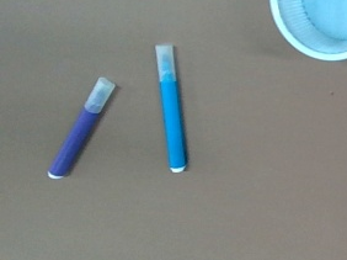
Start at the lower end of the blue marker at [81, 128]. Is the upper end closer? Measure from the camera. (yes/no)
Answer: yes
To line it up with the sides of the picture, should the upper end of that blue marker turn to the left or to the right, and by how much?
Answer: turn it left by 29°
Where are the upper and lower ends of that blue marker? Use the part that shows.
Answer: [108, 79] and [54, 178]
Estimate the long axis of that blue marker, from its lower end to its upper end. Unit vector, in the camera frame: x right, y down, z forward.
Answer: [0.45, -0.76, -0.47]
